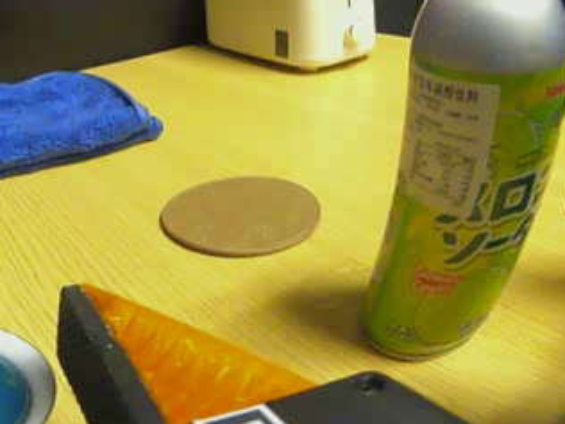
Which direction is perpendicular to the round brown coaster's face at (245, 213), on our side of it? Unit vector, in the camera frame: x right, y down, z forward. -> (0.03, -0.86, -0.50)
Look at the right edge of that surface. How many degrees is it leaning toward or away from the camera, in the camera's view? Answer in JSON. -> {"direction": "away", "degrees": 1}
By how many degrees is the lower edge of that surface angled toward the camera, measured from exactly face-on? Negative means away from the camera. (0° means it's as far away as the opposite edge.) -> 60
